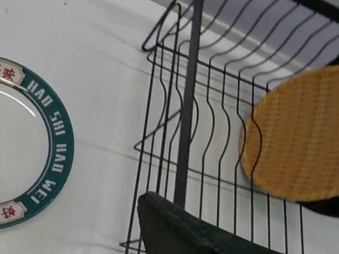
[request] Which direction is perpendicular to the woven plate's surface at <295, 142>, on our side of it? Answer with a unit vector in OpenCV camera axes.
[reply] x=-0.63, y=-0.42, z=-0.65
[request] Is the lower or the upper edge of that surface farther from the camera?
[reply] The upper edge
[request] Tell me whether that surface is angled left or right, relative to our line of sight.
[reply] Left
